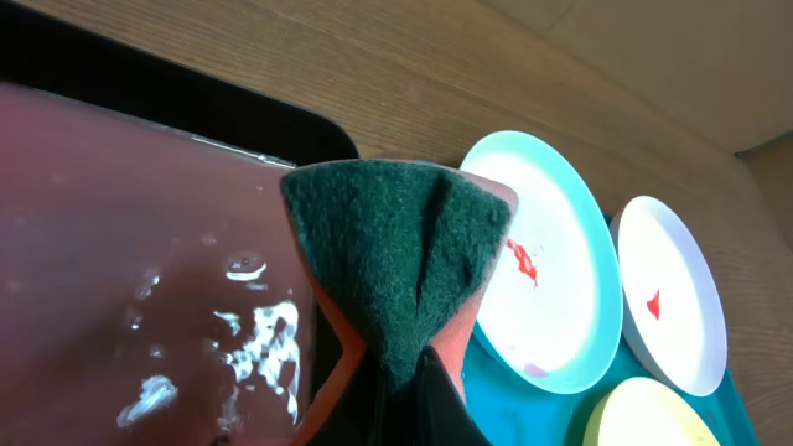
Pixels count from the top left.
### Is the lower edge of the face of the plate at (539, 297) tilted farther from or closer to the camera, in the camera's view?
closer

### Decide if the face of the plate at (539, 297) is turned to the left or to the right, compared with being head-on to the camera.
right

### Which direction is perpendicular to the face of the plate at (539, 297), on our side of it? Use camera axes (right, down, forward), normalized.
x=0.53, y=-0.28, z=-0.80

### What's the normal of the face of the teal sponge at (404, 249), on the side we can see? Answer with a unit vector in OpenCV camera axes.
x=0.17, y=-0.25, z=-0.95

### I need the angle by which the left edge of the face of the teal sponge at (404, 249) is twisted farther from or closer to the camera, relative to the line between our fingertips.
closer by 10 degrees

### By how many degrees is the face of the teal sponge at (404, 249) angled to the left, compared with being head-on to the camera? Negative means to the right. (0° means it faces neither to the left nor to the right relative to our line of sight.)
-11

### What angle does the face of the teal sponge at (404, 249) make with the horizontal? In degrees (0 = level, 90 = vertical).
26 degrees

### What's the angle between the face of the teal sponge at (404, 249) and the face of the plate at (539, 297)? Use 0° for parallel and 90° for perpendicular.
23 degrees

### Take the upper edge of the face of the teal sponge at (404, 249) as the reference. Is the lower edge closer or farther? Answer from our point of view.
closer

